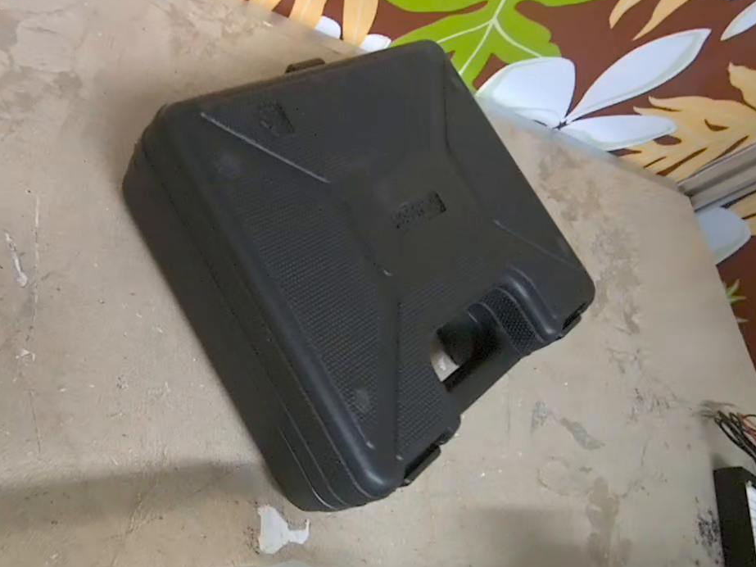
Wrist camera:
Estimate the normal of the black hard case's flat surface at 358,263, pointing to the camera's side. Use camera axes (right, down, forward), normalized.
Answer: x=0.66, y=-0.41, z=-0.63
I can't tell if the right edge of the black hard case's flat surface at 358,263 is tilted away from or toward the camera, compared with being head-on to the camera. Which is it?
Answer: away
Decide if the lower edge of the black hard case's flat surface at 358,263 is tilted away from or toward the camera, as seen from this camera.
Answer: toward
